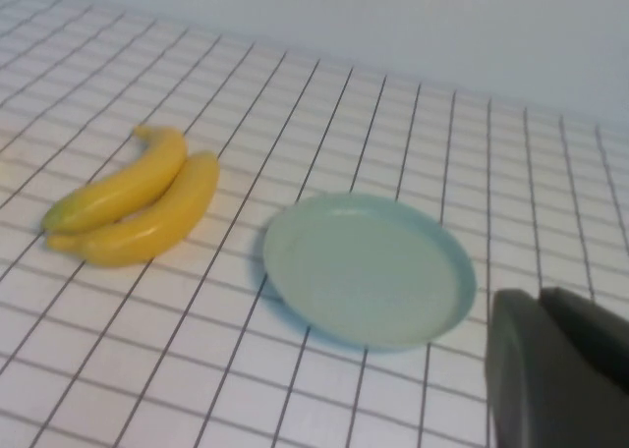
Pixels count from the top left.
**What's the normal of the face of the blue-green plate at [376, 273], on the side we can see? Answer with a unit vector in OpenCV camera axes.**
[0.12, -0.72, -0.68]

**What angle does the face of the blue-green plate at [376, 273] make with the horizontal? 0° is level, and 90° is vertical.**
2 degrees

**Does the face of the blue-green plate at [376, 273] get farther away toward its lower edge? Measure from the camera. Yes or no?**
no

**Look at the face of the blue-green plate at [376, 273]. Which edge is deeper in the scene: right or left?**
the right edge

